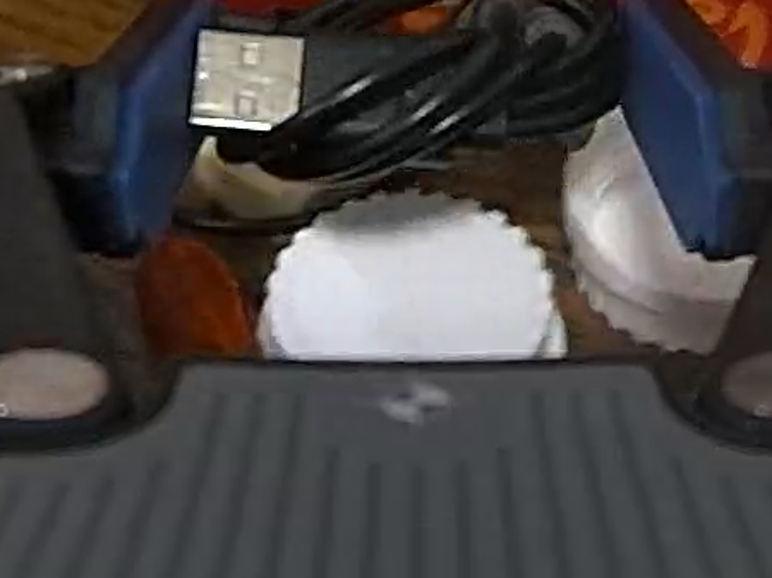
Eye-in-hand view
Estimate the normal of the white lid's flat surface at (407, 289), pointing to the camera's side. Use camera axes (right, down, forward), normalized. [0.02, -0.48, -0.87]
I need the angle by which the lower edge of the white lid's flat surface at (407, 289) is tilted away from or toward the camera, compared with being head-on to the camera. Toward the camera by 29°.
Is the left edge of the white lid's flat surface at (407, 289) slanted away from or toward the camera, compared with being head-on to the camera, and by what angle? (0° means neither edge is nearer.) Toward the camera by 2°.
